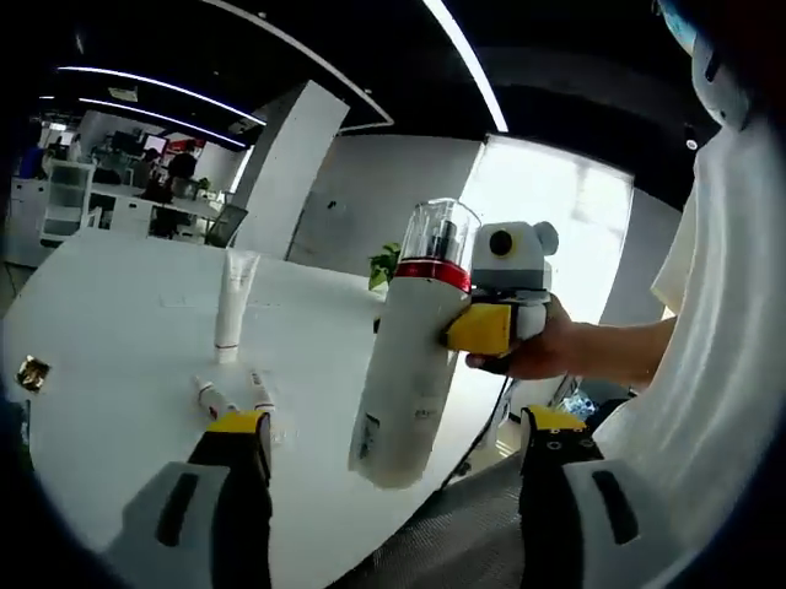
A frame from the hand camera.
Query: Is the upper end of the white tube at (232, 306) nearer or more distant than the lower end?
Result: nearer
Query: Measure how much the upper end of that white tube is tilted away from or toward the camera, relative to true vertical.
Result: 2° away from the camera
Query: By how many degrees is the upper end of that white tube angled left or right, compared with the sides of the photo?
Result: 10° right
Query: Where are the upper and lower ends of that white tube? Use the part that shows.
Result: (244, 250) and (224, 363)
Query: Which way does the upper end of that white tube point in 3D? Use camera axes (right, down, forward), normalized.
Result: (0.34, -0.93, -0.14)
